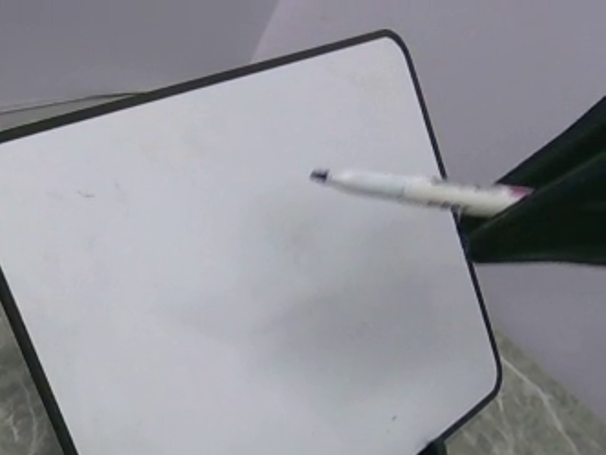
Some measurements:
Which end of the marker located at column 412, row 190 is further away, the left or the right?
Right.
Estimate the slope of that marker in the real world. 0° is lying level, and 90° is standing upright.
9 degrees.
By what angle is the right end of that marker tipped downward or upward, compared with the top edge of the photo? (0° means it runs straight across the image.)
9 degrees down.
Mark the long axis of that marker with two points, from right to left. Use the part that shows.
column 524, row 207 and column 311, row 175
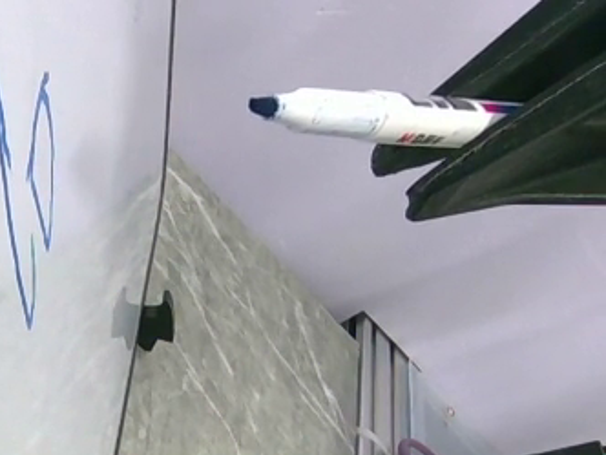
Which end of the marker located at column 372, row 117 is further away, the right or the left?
Right.
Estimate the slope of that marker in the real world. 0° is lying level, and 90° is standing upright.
13 degrees.
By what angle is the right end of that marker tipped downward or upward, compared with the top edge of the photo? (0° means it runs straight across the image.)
5 degrees down.
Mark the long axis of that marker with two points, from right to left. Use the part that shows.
column 511, row 129 and column 248, row 105
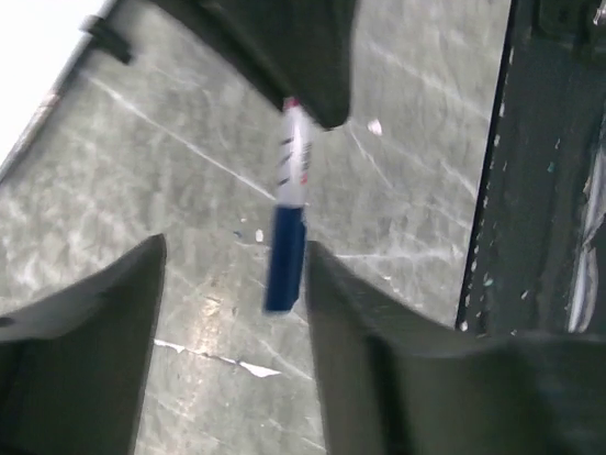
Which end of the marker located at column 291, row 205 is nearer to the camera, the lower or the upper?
Upper.
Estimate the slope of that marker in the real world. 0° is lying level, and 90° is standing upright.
13 degrees.
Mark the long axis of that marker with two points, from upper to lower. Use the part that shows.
column 301, row 98 and column 281, row 313
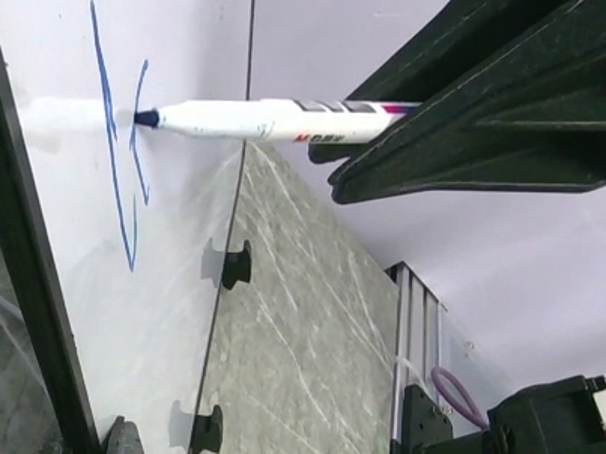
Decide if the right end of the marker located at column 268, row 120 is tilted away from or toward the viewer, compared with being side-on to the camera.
Away.
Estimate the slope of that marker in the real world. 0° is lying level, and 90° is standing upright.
21 degrees.
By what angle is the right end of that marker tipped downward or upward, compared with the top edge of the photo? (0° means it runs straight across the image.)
1 degree down.
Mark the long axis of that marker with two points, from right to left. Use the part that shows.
column 415, row 124 and column 134, row 118
